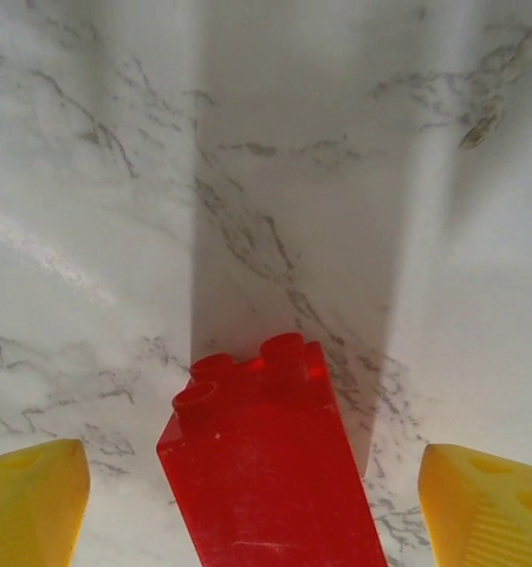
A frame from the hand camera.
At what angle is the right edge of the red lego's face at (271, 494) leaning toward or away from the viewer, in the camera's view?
toward by 4°
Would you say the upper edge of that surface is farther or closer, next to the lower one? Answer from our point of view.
closer
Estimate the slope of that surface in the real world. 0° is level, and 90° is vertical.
2°
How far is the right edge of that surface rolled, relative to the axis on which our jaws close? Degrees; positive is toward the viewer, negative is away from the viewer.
4
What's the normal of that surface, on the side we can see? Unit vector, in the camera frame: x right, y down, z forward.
x=-0.06, y=0.18, z=-0.98
